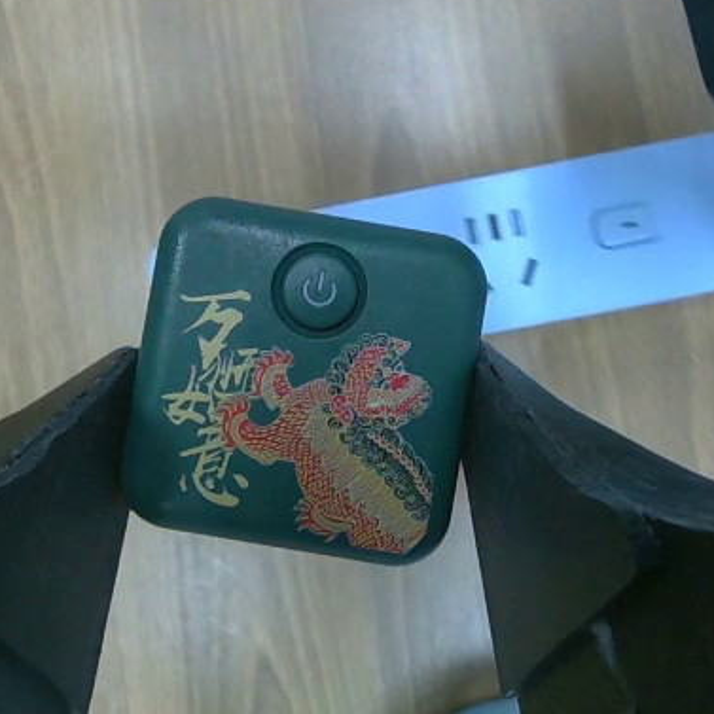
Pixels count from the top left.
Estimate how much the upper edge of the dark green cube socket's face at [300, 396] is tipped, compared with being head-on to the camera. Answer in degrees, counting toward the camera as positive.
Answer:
7
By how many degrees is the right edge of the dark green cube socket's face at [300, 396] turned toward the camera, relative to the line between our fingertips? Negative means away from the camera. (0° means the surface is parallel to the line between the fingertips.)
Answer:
-3
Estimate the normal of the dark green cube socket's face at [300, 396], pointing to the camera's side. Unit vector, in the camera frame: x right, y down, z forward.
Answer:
x=0.08, y=0.08, z=-0.99
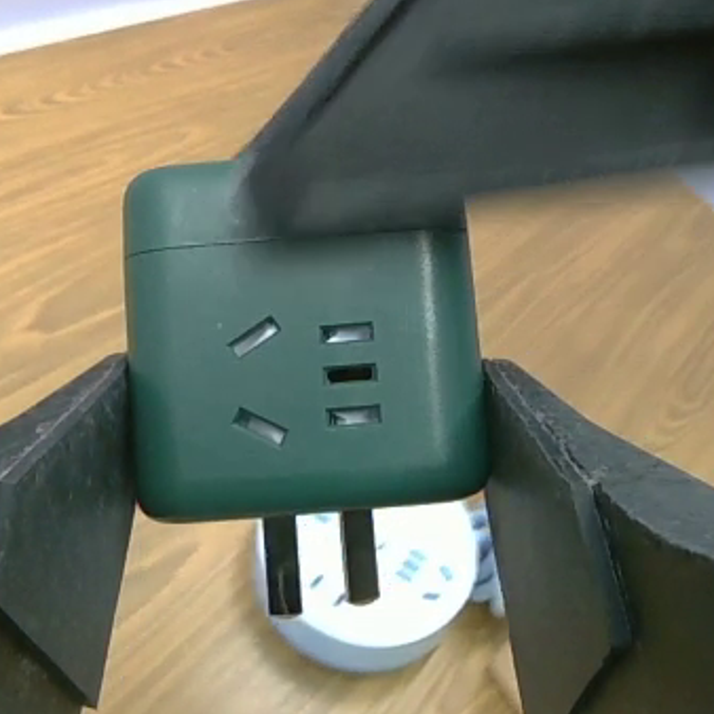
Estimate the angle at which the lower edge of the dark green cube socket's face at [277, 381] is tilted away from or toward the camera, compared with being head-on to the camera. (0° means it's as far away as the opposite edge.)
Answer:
1 degree toward
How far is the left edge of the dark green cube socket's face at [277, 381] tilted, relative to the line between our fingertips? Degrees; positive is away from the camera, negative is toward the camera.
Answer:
1
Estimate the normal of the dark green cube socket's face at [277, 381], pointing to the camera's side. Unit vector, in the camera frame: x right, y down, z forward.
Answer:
x=-0.01, y=-0.05, z=-1.00
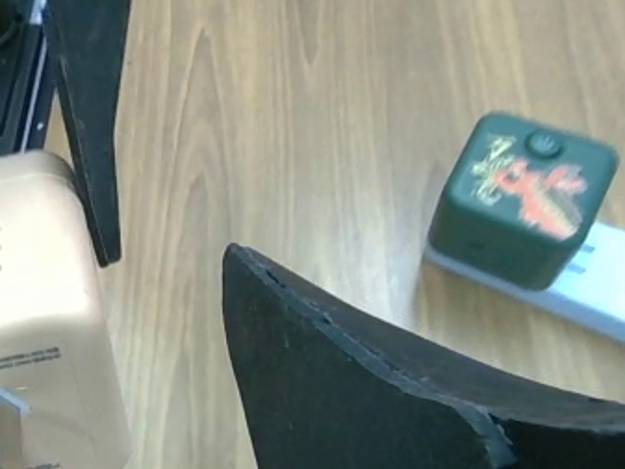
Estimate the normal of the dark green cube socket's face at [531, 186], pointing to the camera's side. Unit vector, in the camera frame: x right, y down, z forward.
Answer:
x=0.01, y=-0.41, z=-0.91
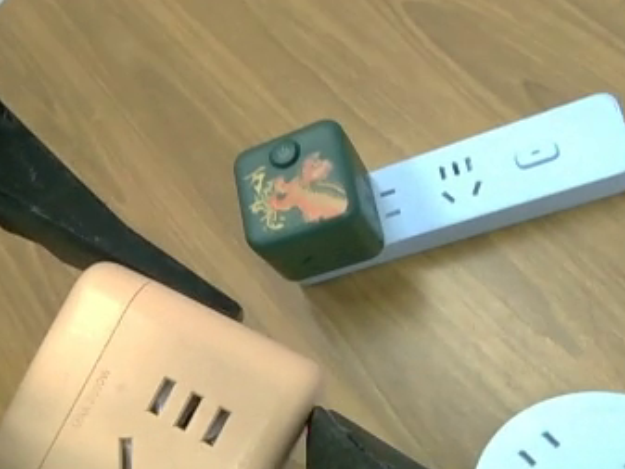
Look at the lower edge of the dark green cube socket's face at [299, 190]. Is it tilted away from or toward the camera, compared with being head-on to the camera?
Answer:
toward
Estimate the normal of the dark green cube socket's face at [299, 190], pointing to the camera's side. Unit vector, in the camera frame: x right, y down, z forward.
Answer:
x=-0.31, y=-0.35, z=-0.89
